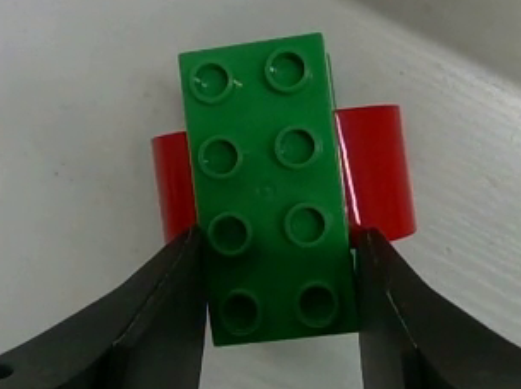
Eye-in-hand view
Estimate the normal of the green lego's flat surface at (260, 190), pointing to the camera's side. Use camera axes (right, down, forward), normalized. (-0.11, 0.02, -0.99)
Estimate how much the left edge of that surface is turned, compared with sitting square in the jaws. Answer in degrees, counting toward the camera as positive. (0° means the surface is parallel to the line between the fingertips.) -2
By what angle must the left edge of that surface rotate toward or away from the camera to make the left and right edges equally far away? Turn it toward the camera by 6 degrees.
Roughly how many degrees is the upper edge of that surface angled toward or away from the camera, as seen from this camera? Toward by 1 degree.
